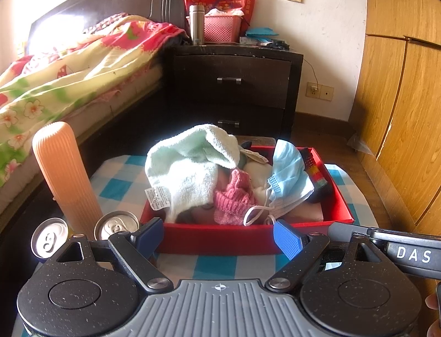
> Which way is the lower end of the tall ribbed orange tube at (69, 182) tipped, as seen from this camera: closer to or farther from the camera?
farther from the camera
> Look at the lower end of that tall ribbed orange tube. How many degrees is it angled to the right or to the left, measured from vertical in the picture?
22 degrees to the right
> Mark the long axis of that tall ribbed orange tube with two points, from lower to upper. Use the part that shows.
(96, 238) and (49, 124)
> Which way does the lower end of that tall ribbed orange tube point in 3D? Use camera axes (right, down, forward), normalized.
[-0.06, 0.82, 0.56]
